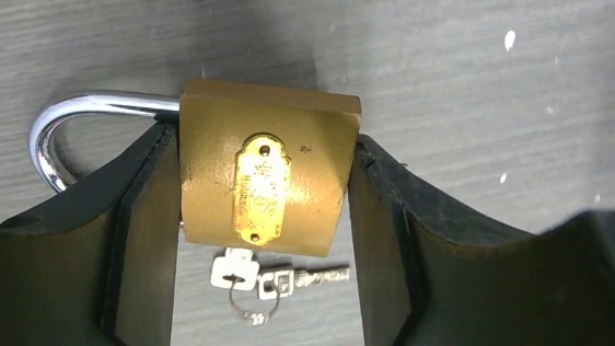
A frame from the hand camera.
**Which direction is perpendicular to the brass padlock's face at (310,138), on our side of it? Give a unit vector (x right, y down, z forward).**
[0.02, 0.56, -0.83]

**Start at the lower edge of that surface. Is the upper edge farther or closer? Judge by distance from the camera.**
Closer.

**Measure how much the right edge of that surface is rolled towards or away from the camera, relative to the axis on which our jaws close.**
2° towards.

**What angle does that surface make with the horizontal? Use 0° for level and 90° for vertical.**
9°.

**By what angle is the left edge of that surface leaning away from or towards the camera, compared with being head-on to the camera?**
2° towards.

